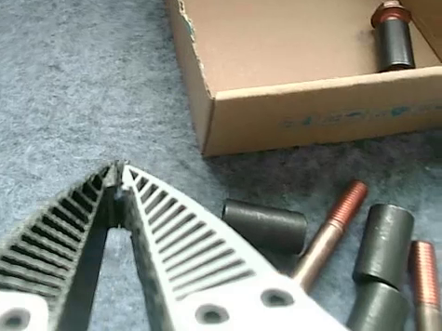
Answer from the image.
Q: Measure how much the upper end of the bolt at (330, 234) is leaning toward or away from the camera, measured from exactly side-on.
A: Away from the camera by 32 deg
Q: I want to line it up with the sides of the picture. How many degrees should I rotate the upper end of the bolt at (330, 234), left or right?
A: Turn it left by 32 deg
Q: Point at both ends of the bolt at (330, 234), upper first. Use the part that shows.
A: (362, 182) and (297, 286)
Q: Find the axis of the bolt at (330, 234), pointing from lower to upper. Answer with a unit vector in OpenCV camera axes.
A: (0.57, -0.65, 0.51)
